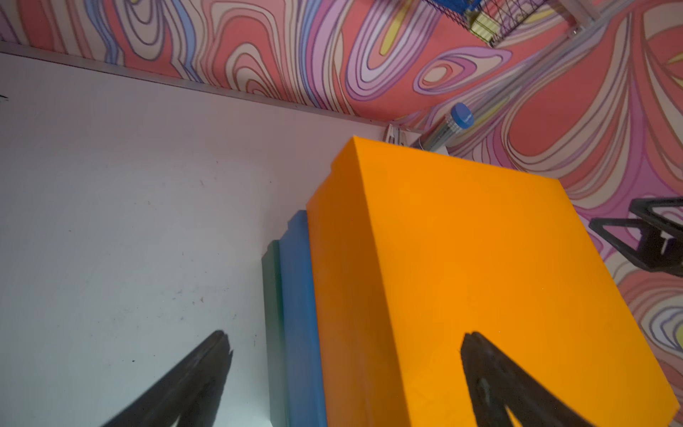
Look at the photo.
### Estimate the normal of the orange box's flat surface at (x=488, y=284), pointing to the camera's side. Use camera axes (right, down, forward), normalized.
(0.43, -0.37, -0.82)

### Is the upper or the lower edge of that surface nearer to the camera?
the lower edge

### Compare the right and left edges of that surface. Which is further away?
the right edge

